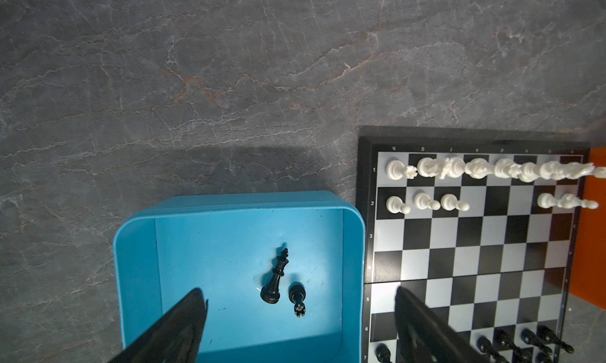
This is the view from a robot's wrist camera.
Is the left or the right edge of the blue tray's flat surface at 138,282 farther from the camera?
Right.

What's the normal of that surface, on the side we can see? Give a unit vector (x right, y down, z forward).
[0.98, -0.03, 0.21]

